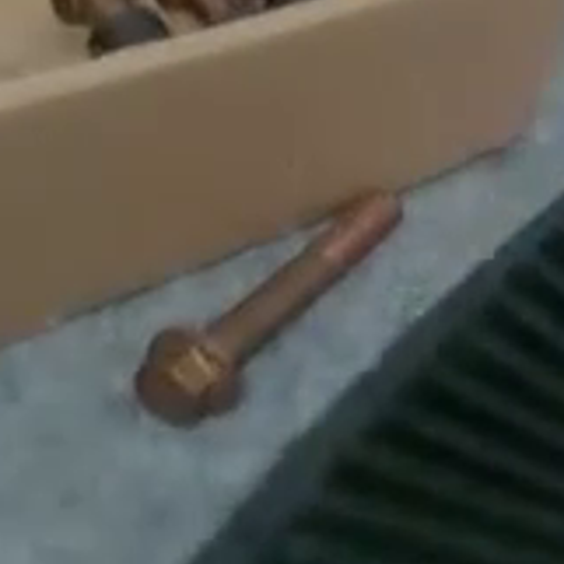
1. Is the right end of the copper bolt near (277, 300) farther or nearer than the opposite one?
farther
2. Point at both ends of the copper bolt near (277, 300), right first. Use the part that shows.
(397, 197) and (147, 411)
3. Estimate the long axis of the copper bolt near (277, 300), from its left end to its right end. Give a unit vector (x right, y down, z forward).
x=0.55, y=-0.48, z=0.68
